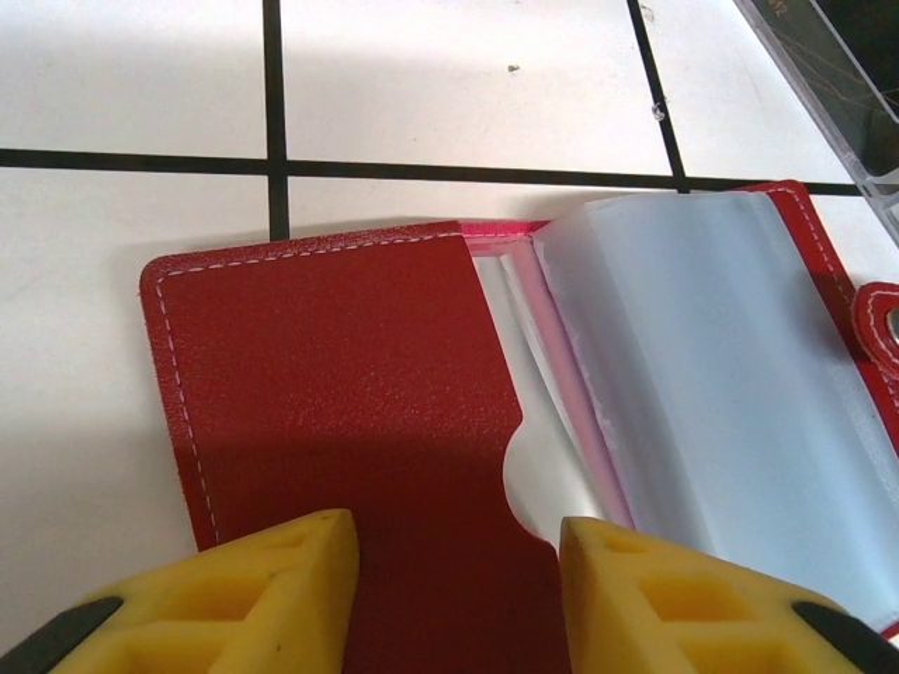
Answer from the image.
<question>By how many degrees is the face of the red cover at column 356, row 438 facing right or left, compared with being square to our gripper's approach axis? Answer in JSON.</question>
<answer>{"direction": "right", "degrees": 17}</answer>
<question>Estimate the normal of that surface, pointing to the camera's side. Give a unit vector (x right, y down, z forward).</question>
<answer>[0.22, -0.23, -0.95]</answer>
